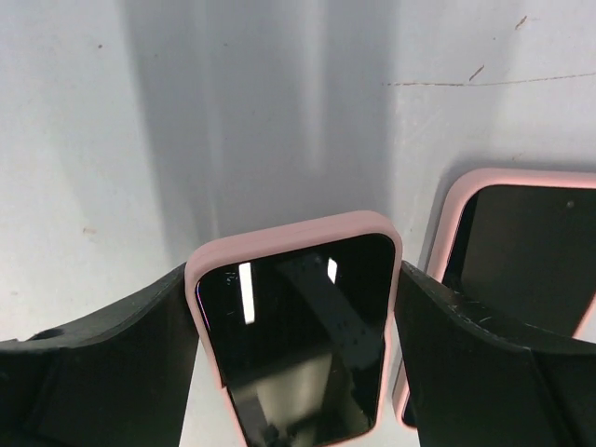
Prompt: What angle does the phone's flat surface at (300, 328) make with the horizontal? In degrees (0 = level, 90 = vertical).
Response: 10 degrees.

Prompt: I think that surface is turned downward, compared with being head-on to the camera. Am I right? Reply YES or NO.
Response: YES

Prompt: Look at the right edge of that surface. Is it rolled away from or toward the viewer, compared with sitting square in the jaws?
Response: Away from the viewer.

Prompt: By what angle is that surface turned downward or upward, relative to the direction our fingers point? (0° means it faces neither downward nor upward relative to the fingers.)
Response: 20 degrees upward.

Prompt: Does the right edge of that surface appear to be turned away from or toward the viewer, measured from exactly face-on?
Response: Away from the viewer.

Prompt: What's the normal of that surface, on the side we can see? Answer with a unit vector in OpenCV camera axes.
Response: (0.17, 0.50, -0.85)

